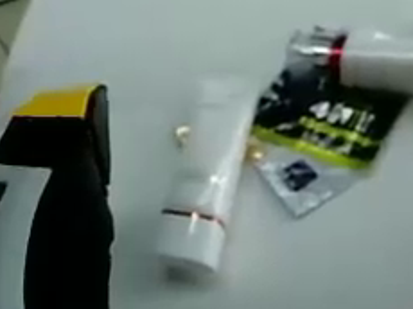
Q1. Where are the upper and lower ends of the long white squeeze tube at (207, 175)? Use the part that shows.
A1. (233, 76) and (184, 272)

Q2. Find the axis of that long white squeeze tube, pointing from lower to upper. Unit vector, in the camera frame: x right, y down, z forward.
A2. [0.22, -0.78, 0.59]

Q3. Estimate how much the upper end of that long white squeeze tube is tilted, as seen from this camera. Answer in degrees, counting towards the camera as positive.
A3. -36

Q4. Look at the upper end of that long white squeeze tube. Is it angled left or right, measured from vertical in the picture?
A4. right

